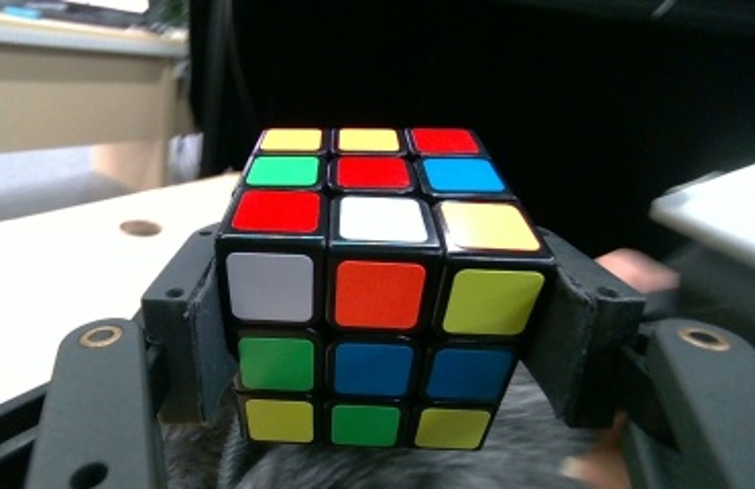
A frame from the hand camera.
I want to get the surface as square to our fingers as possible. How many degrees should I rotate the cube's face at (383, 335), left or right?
Turn it 3 degrees right
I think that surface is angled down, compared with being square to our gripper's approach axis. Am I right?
Yes
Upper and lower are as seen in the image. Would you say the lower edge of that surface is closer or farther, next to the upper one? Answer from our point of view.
Farther
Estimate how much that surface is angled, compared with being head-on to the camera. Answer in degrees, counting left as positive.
-4
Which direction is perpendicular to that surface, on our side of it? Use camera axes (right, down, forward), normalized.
(0.05, 0.50, -0.86)
